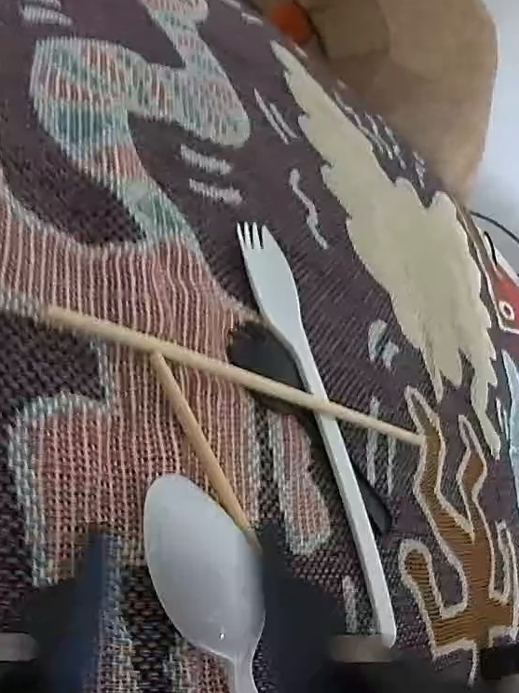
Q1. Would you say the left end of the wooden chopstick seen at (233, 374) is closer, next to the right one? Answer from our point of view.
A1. yep

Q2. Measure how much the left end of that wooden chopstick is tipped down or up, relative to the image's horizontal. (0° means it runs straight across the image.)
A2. 19° up

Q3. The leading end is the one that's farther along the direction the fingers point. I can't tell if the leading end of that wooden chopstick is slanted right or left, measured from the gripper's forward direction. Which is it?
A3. right

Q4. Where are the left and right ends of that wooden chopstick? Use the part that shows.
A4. (38, 307) and (426, 444)

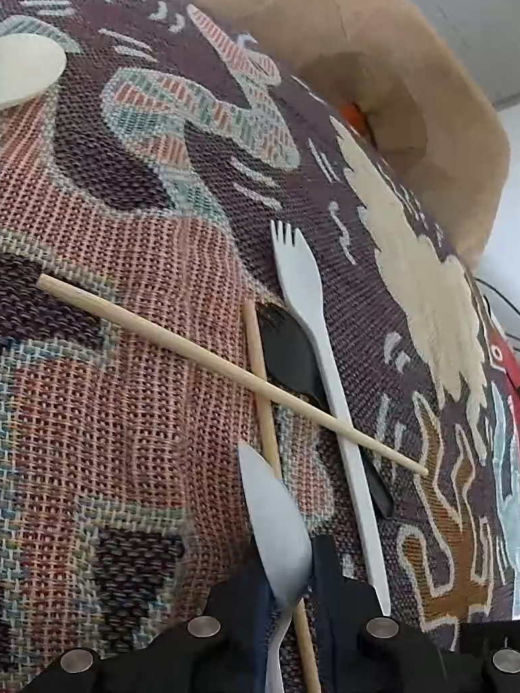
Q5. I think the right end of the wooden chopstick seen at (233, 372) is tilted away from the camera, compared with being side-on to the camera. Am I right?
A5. yep

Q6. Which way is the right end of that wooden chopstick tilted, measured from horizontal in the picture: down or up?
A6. down

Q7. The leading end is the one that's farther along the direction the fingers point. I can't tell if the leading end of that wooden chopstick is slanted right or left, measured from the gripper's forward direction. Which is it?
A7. right

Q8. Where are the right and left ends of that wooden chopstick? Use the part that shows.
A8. (427, 474) and (39, 278)

